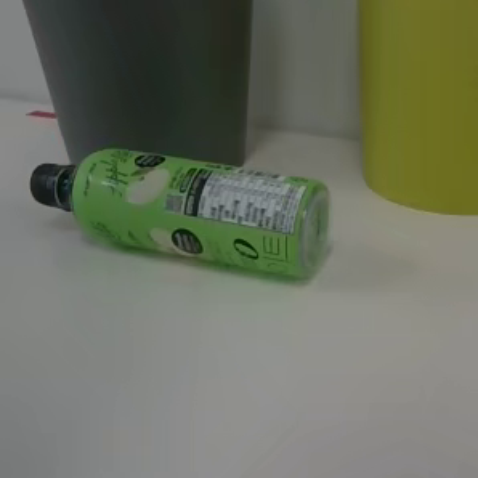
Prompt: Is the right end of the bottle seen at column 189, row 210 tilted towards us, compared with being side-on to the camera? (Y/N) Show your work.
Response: Ends: right column 328, row 235; left column 30, row 181
Axis, left to right (right, down, forward): (0.90, 0.16, -0.41)
Result: Y

